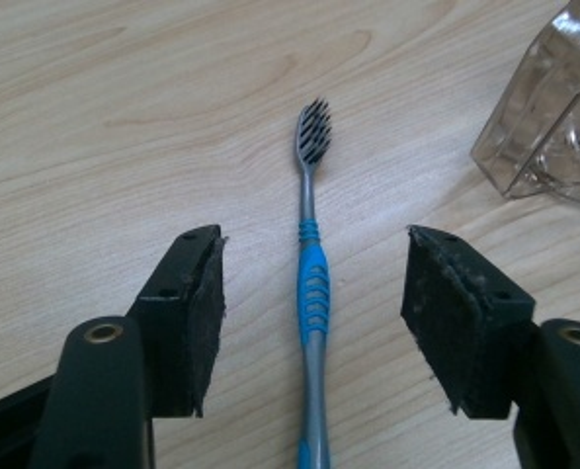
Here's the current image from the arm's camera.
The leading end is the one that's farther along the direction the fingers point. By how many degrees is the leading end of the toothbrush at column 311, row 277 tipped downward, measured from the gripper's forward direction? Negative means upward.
-48
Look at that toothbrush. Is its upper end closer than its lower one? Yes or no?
No
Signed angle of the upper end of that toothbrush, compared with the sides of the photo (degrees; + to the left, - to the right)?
2
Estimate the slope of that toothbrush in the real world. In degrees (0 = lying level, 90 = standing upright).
3 degrees
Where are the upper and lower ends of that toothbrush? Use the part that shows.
column 306, row 100 and column 317, row 468
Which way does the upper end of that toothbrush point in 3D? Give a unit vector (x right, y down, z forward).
(-0.01, -0.91, 0.41)
